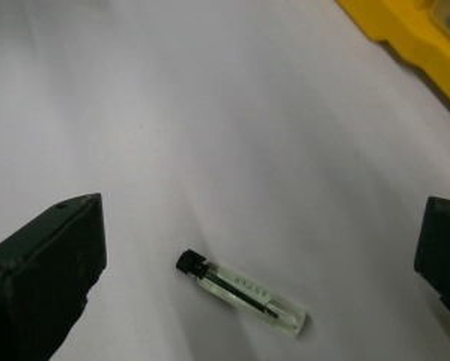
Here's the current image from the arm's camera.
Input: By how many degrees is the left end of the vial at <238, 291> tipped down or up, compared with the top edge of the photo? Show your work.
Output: Ends: left <180, 257>; right <301, 327>
Result: up by 30 deg
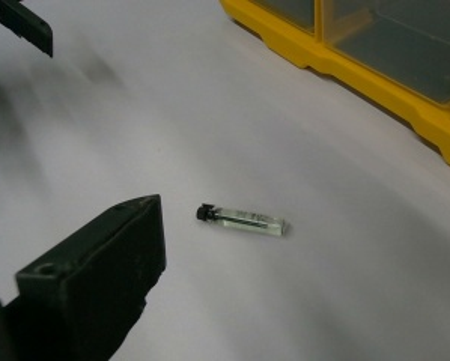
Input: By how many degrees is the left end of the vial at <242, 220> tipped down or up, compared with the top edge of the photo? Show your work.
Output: Ends: left <197, 210>; right <285, 229>
Result: up by 12 deg
